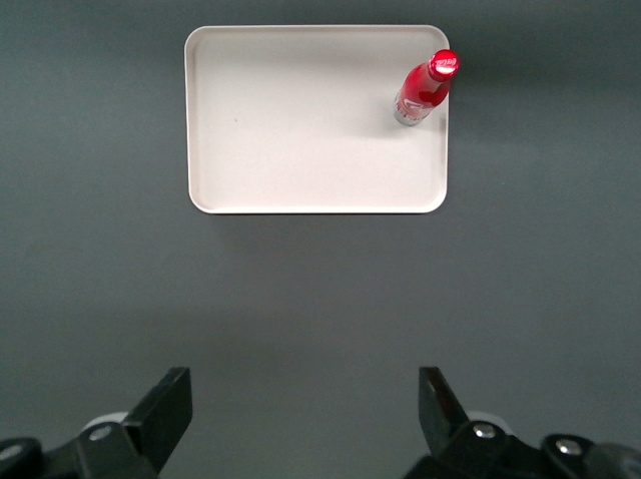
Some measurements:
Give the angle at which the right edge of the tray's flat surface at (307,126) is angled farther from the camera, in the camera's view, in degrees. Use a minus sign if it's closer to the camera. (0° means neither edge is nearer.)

-3

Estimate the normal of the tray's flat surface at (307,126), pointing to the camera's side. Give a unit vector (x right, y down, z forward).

x=-0.02, y=0.10, z=-0.99

